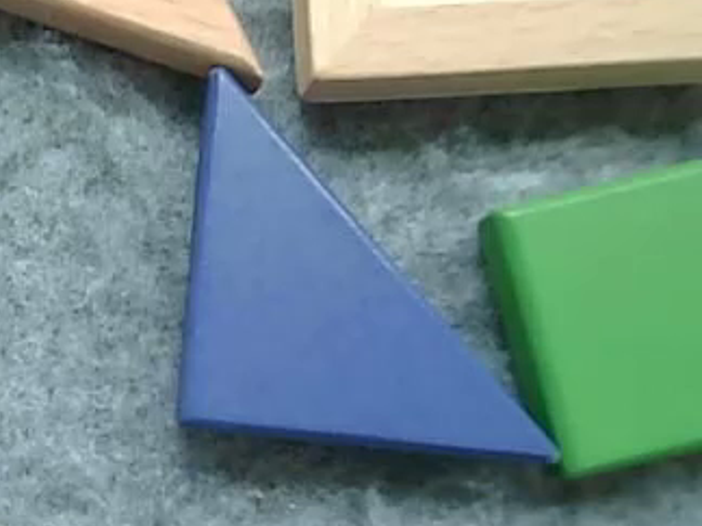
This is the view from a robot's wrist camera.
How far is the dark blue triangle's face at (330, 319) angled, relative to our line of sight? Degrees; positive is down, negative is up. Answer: -10
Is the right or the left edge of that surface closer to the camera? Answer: Left.
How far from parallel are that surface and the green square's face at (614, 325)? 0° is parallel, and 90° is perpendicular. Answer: 3°.
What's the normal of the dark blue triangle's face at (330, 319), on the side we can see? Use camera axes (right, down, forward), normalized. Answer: x=0.26, y=-0.22, z=-0.94
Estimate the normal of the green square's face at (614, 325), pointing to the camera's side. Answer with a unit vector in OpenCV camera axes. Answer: x=0.21, y=-0.20, z=-0.96
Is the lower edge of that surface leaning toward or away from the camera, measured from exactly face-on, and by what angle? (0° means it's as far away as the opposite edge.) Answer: 8° toward.
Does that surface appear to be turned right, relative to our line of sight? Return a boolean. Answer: True
